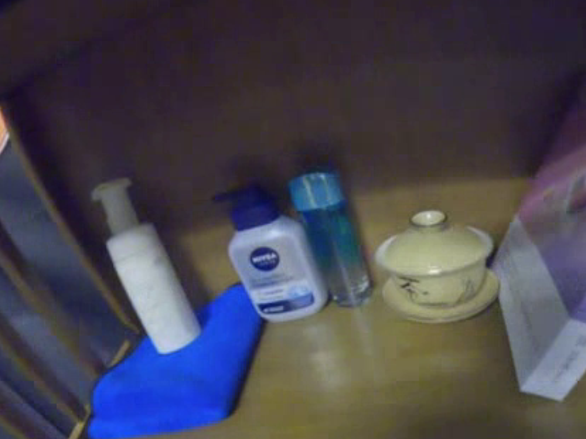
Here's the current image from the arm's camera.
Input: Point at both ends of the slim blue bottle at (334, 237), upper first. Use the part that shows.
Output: (309, 170) and (359, 306)
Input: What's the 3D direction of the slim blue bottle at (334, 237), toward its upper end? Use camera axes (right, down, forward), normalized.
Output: [-0.32, -0.84, -0.43]
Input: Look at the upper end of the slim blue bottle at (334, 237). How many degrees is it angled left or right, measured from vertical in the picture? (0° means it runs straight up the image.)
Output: 20° left.
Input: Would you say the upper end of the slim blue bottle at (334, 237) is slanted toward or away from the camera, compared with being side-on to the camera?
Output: Toward the camera.
